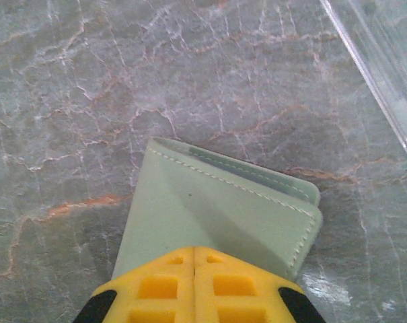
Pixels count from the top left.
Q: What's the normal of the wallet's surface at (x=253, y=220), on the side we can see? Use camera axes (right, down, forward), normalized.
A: (-0.48, -0.03, -0.88)
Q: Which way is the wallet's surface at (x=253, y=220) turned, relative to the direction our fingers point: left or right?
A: Left.
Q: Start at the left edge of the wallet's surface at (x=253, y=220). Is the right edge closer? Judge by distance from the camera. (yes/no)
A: Yes.
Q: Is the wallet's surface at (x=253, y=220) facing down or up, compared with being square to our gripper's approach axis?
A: Up.
